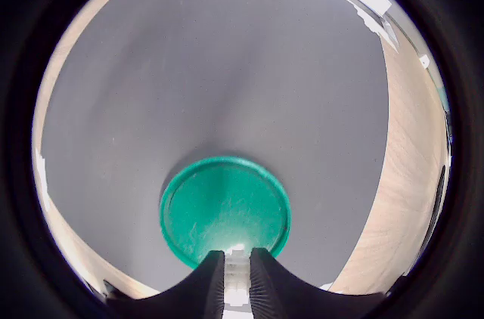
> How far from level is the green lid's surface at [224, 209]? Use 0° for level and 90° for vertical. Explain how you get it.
Normal (right, down, forward): [0.12, -0.02, -0.99]
Up: [0.14, -0.02, -0.99]
Result: 1°
